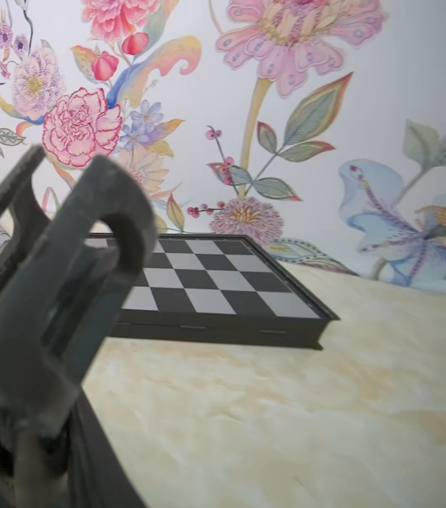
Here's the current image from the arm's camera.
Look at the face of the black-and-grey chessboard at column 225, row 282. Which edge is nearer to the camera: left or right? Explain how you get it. Normal (right, down, forward): (0.27, -0.85, -0.46)
Result: The left edge
